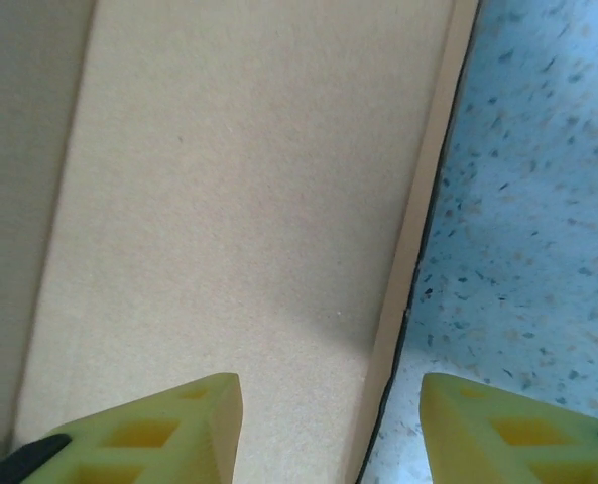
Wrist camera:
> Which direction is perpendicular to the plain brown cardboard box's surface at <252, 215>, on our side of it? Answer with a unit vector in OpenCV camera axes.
[-0.42, -0.04, -0.91]
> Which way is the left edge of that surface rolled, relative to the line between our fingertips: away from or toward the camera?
Away
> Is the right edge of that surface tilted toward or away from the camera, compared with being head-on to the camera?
Toward
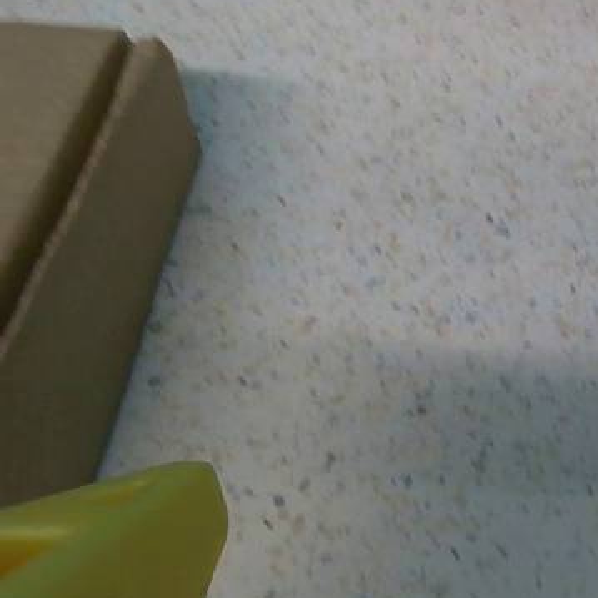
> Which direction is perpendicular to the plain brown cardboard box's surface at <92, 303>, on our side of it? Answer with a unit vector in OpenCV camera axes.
[0.98, 0.06, -0.19]
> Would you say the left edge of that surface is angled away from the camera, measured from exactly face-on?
No
